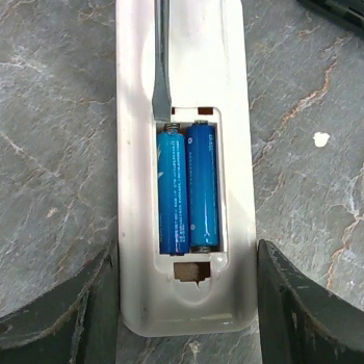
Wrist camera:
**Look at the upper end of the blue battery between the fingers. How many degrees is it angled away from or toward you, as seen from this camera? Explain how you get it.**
Ends: upper (170, 124); lower (174, 254)
Axis, lower to upper (right, down, forward): (-0.03, -0.98, 0.18)
Result: away by 10 deg

